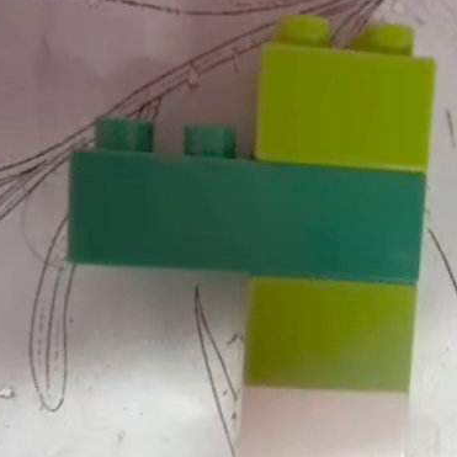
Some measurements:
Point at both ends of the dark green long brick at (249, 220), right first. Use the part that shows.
(421, 239) and (68, 200)
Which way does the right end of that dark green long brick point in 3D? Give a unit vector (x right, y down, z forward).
(0.99, 0.10, 0.03)
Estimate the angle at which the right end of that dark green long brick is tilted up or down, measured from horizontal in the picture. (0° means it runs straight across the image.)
down by 6°
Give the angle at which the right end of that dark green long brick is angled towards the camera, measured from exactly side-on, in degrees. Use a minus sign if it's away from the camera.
-3
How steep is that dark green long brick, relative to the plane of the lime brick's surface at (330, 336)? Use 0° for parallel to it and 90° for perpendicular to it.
2°
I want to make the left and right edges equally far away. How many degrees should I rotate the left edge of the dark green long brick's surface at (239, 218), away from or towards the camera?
turn it away from the camera by 2°
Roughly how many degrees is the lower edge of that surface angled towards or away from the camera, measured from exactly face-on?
away by 5°
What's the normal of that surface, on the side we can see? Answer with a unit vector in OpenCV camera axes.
(0.02, 0.11, -0.99)
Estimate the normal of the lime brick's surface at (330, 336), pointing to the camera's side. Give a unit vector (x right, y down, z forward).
(-0.01, 0.08, -1.00)
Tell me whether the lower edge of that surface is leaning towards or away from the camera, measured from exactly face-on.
away
